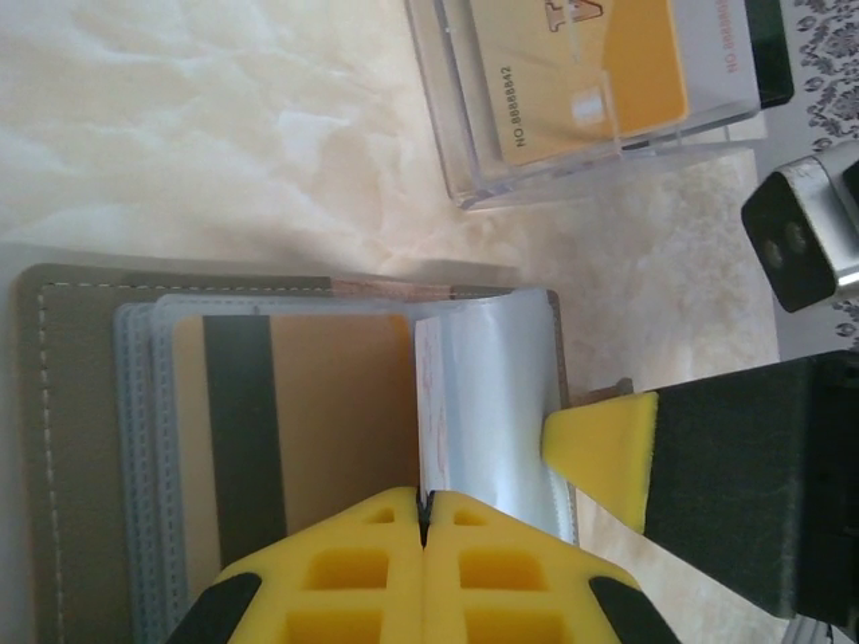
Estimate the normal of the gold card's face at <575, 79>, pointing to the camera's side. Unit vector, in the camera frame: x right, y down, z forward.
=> [-0.35, 0.19, -0.92]
